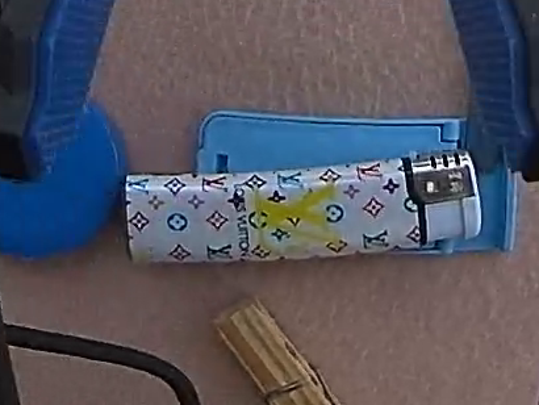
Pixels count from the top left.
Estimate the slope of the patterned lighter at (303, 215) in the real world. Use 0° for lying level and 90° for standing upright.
1 degree
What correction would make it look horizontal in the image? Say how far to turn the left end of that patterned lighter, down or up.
Turn it up by 6 degrees
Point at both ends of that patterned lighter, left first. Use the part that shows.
(126, 225) and (479, 187)
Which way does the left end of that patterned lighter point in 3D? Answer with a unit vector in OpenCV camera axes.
(-0.99, 0.10, 0.02)
